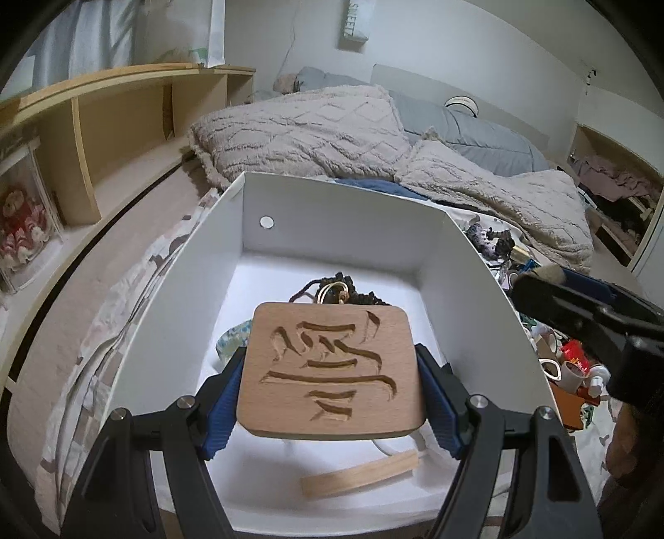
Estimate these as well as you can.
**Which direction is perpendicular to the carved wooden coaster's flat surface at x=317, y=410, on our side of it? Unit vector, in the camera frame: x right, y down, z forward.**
x=0.07, y=-0.70, z=-0.71

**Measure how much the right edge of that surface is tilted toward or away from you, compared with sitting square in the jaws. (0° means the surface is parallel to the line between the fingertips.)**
3 degrees away from me

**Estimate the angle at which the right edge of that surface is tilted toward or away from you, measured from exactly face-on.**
2 degrees away from me

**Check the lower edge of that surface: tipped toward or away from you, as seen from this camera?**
toward me

